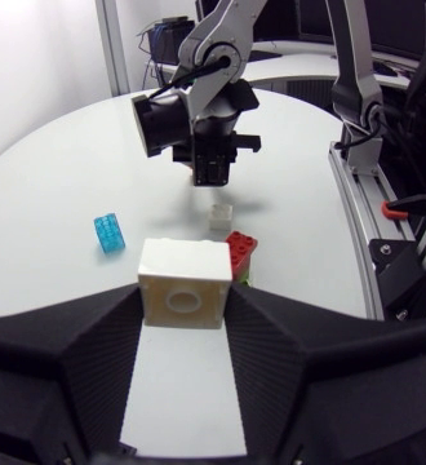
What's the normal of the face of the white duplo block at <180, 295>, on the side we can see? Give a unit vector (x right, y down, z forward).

[0.09, 0.55, -0.83]

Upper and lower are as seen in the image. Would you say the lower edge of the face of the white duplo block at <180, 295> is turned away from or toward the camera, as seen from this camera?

Away from the camera

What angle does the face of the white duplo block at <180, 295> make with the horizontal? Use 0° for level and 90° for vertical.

80 degrees

